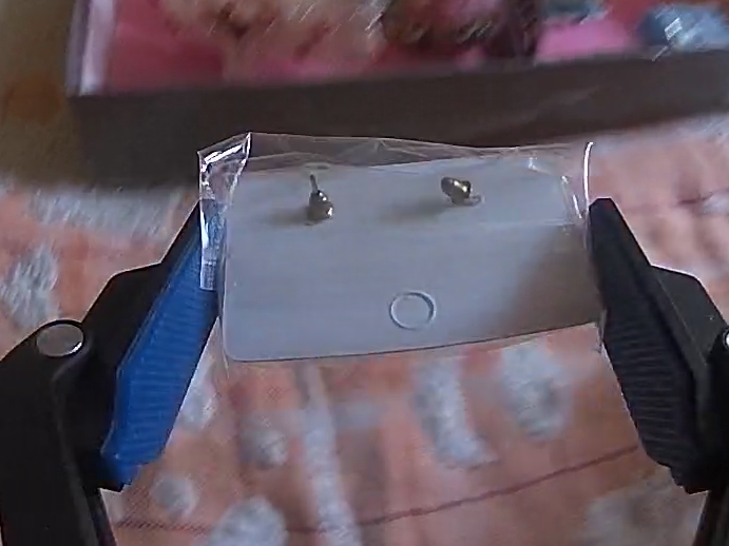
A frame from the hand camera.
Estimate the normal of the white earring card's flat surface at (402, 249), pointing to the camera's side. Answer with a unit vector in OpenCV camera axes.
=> x=-0.05, y=-0.32, z=-0.95
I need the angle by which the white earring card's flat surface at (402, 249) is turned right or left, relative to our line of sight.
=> 0 degrees.
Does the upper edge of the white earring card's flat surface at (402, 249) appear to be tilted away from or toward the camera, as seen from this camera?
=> Away.
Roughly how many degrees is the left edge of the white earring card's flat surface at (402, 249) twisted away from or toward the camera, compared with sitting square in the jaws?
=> 1 degree away.
